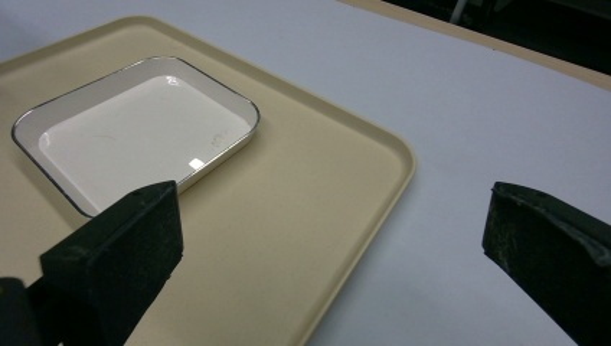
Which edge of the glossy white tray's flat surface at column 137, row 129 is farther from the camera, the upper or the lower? upper
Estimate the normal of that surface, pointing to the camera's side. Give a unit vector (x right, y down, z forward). x=0.06, y=-0.62, z=-0.78
